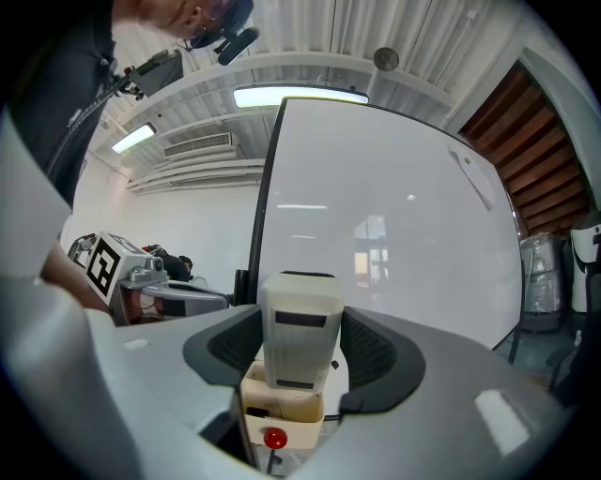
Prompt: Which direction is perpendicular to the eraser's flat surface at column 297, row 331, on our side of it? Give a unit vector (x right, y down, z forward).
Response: [-0.06, 0.07, -1.00]

